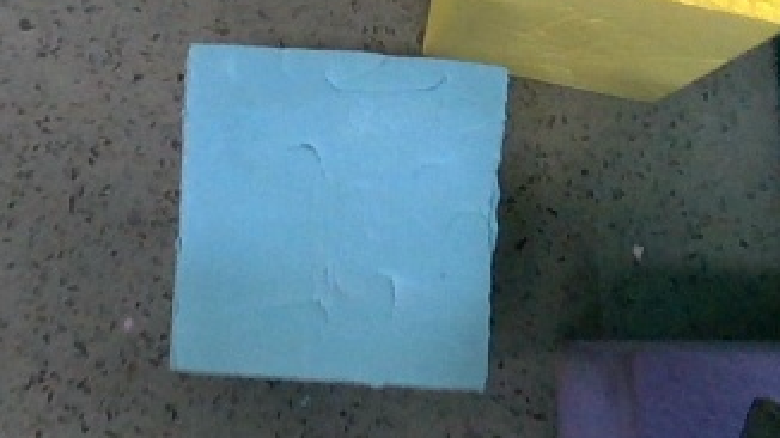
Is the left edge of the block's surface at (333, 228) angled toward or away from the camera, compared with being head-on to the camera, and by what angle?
toward by 5 deg
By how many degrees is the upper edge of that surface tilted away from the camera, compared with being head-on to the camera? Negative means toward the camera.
2
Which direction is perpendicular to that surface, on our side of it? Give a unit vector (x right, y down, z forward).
(0.14, -0.04, -0.99)
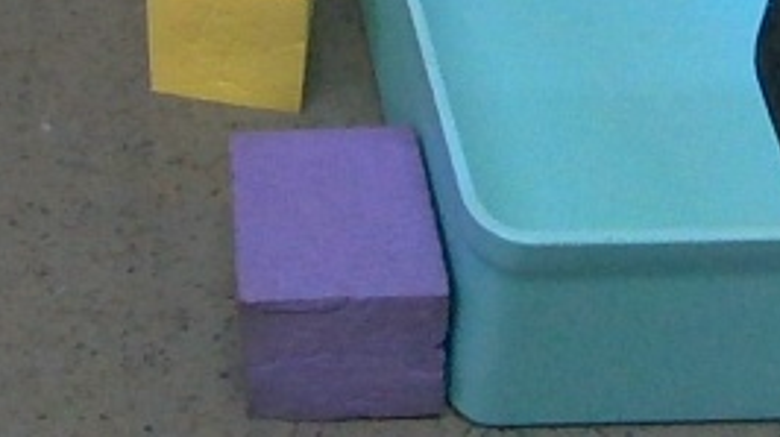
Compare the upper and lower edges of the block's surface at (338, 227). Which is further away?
upper
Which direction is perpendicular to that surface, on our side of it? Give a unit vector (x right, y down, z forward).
(0.12, -0.59, -0.80)
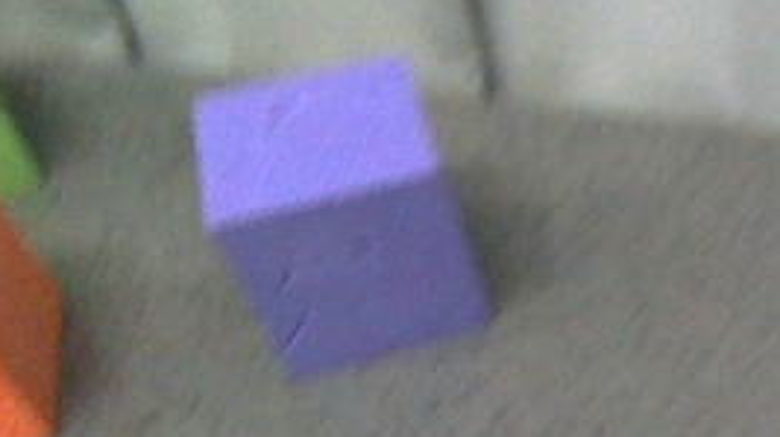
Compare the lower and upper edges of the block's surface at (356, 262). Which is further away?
lower
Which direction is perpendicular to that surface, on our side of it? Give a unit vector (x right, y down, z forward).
(0.15, 0.61, -0.78)
